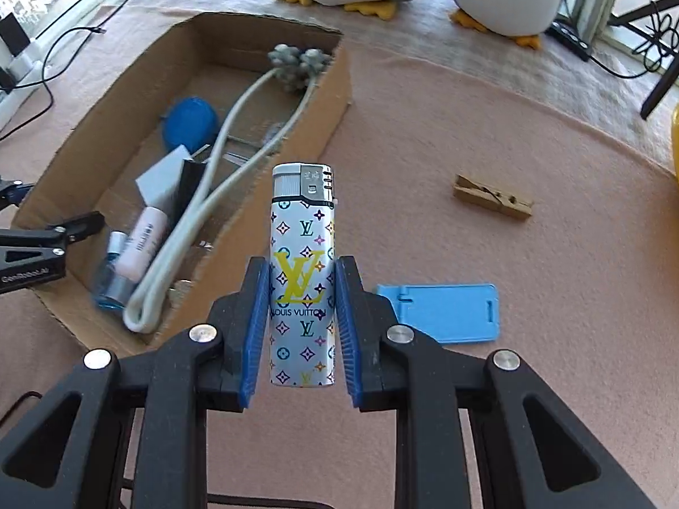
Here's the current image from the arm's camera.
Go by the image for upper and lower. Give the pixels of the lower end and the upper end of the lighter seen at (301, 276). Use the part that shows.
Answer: (299, 387) and (304, 163)
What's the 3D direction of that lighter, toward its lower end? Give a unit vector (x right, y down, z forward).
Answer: [0.00, 1.00, -0.06]
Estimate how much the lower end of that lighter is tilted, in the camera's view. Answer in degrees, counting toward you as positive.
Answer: 0
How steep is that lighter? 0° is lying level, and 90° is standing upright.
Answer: 16°
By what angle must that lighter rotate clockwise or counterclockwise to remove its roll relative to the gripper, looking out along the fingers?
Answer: turn it 1° CCW
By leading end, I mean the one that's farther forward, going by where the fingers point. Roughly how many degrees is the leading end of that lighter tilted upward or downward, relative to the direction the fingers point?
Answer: 59° up
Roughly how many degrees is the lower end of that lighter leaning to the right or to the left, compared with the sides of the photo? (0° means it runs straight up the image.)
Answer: 1° left
